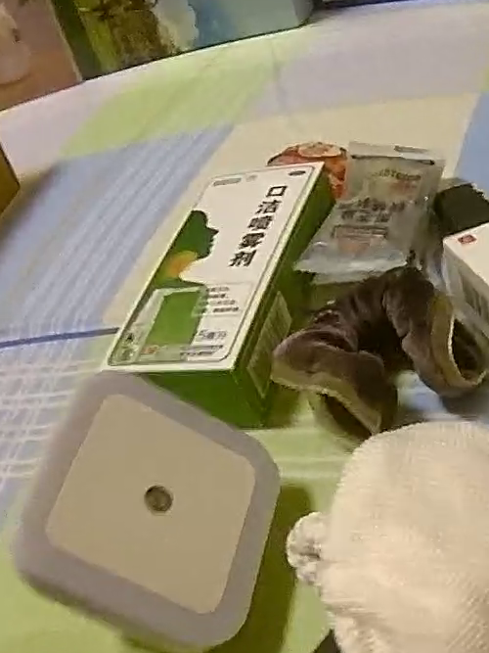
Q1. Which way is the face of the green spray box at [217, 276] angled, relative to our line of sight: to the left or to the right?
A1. left

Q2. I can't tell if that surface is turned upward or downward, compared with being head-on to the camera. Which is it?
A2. up

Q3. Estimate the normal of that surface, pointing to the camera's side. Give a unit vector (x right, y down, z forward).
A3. (-0.34, -0.70, -0.63)

